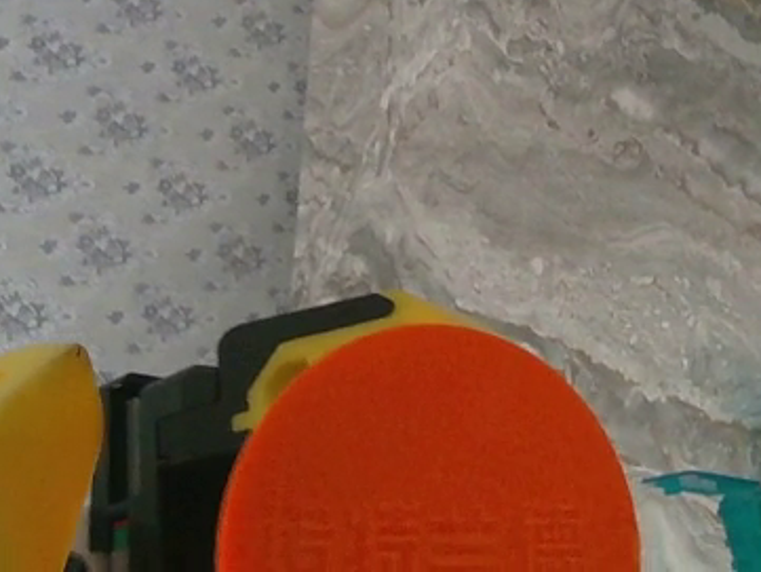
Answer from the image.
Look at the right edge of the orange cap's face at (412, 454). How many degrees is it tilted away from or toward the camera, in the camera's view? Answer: away by 4°
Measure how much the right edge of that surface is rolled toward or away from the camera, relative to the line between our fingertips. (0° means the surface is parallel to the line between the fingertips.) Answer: away by 6°
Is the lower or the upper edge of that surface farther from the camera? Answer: upper
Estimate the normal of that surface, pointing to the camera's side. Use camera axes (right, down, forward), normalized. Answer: (0.03, -0.39, -0.92)
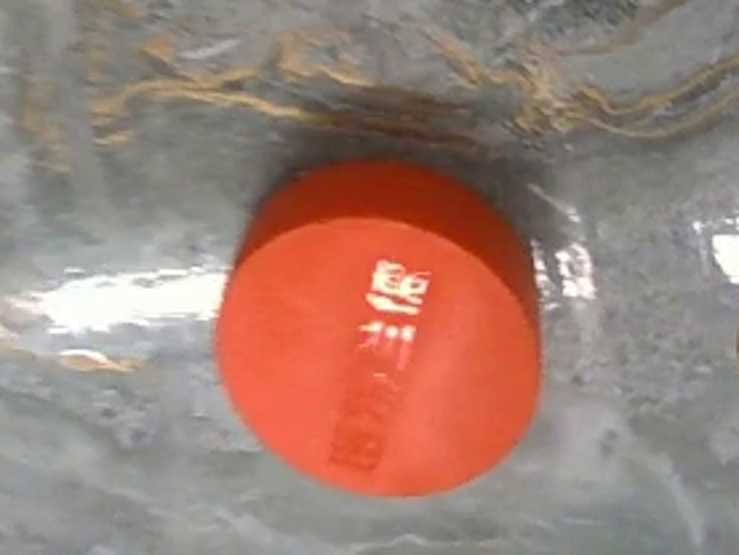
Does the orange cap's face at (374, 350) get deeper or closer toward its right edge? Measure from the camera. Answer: closer
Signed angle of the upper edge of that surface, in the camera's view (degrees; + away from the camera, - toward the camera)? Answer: -37
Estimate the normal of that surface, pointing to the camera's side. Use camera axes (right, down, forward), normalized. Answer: (-0.12, 0.54, -0.83)
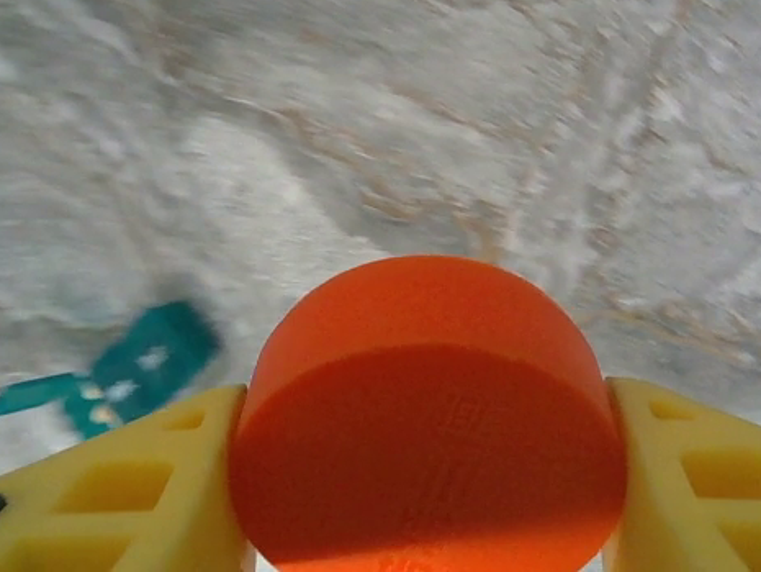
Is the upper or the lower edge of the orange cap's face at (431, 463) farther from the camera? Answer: lower
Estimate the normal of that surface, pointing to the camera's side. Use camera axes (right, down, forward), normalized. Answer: (-0.03, 0.46, -0.89)
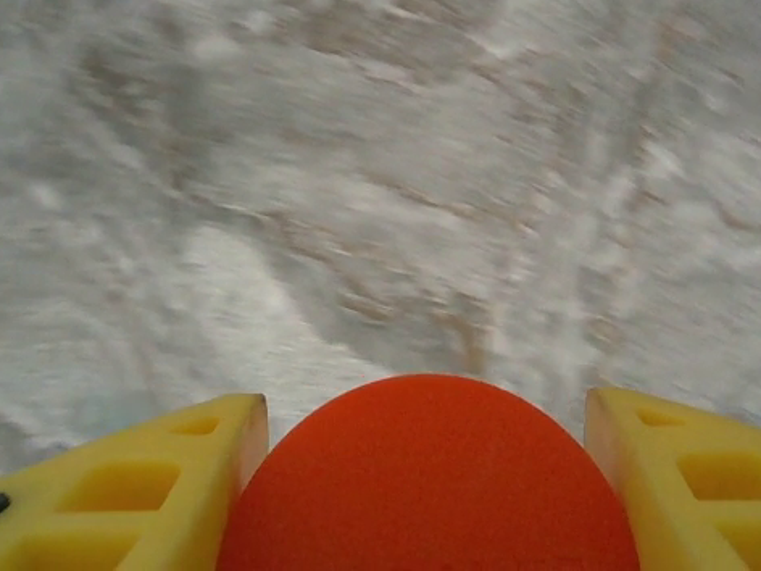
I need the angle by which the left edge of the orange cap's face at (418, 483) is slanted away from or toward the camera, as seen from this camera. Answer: away by 3°
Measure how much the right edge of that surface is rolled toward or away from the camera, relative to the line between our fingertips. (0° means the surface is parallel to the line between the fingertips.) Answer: toward by 2°
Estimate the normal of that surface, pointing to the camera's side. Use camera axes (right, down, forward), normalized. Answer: (-0.10, -0.48, -0.87)
